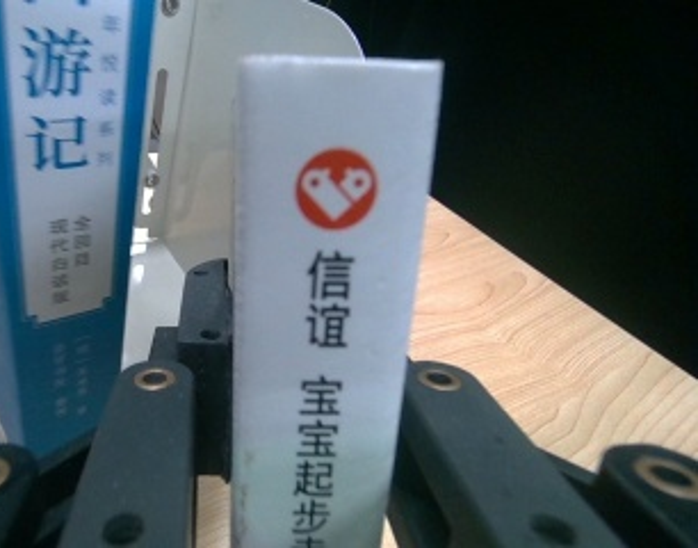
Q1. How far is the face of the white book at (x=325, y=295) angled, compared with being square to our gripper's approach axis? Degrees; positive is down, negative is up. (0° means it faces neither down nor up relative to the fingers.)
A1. 2

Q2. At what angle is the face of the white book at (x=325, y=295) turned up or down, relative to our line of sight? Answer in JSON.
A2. {"direction": "down", "degrees": 22}

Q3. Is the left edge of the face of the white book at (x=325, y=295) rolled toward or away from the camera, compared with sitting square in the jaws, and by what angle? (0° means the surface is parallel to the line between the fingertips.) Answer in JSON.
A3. {"direction": "away", "degrees": 2}

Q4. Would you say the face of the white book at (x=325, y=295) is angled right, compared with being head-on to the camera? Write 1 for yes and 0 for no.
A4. 1

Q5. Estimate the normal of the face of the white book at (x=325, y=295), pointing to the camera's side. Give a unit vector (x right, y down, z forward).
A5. [0.21, 0.33, -0.92]

